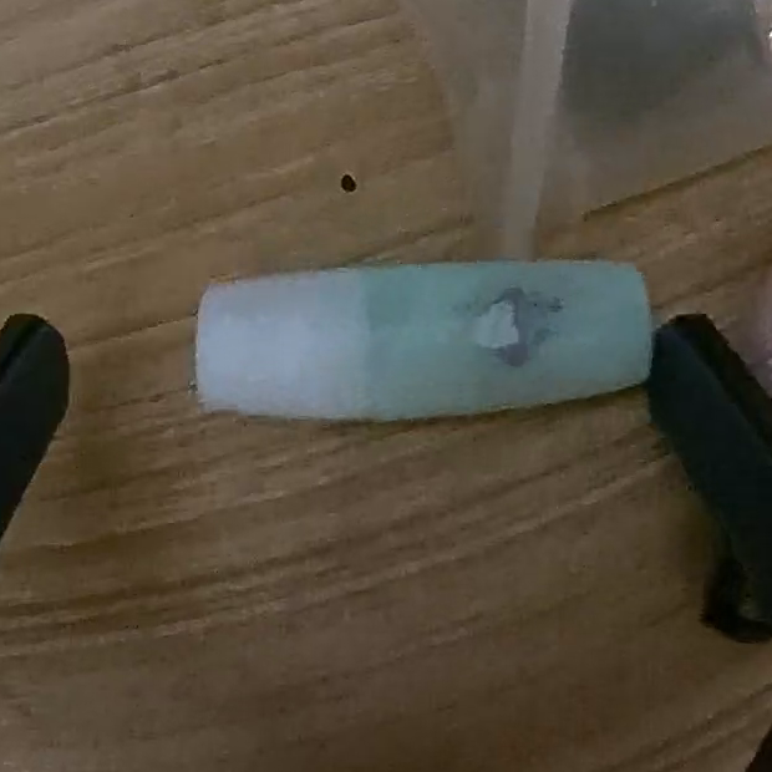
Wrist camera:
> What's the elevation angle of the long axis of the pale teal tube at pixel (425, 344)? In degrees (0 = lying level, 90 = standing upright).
0°
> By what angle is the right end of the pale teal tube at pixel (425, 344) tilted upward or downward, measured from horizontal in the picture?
3° up
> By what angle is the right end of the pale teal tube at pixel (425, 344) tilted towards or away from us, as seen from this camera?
1° towards
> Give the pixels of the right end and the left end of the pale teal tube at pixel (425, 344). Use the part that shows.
(655, 325) and (193, 348)
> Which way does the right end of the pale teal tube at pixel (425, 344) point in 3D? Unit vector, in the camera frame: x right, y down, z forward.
[1.00, -0.03, -0.06]
